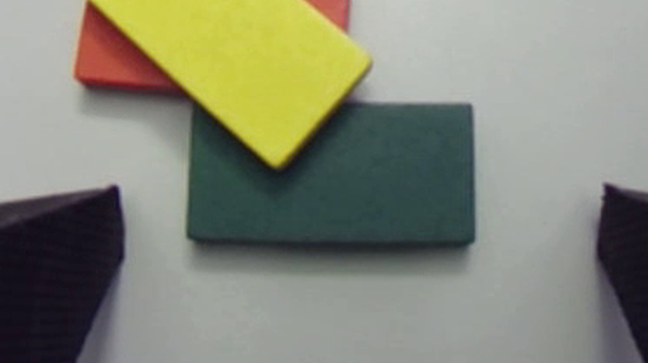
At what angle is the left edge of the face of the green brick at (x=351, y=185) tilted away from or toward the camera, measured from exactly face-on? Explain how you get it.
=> Normal (right, down, forward): x=0.00, y=-0.11, z=-0.99
Result: 2 degrees toward the camera
